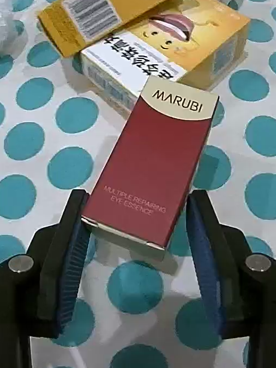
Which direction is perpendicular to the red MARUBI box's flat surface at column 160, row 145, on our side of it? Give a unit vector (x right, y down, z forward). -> (0.00, -0.30, -0.95)
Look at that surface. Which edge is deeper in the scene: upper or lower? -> the upper edge
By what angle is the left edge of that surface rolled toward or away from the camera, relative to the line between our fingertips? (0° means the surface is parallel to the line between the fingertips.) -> 0°
